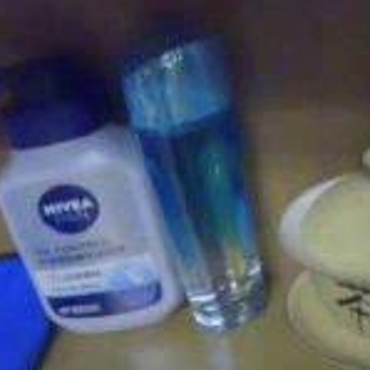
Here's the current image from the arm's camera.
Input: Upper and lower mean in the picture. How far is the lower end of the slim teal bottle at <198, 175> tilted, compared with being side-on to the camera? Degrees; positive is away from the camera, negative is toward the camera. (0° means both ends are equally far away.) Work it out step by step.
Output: Ends: lower <234, 327>; upper <166, 27>
Axis, upper to lower (right, down, forward): x=0.20, y=0.87, z=0.45
Result: 28
